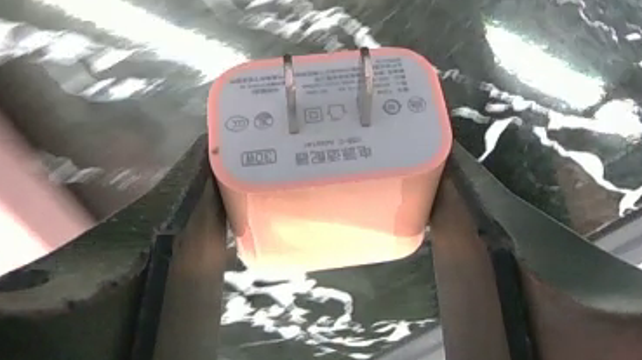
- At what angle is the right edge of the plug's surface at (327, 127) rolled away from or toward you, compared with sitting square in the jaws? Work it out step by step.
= Normal (right, down, forward): (-0.01, -0.31, -0.95)
Line between the fingertips: (1.00, -0.01, -0.03)
Result: 1 deg away.
